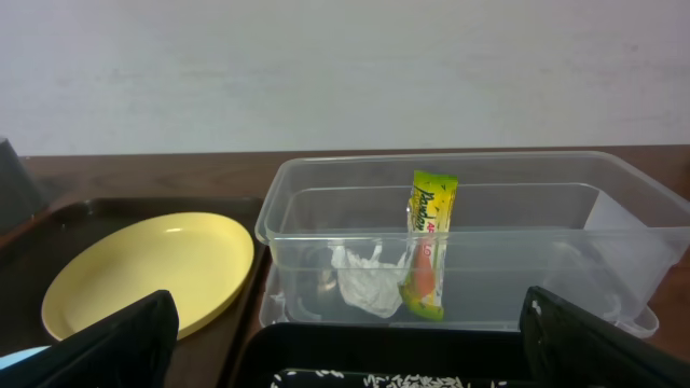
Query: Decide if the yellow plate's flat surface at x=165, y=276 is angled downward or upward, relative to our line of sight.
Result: upward
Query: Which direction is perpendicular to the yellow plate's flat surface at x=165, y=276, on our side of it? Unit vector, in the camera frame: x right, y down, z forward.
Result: [-0.04, -0.85, -0.52]
